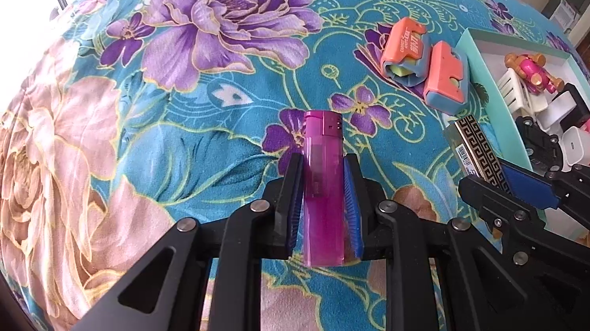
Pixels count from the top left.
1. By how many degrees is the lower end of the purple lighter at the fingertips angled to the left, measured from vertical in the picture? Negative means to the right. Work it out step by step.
Ends: lower (324, 267); upper (323, 110)
Result: 0
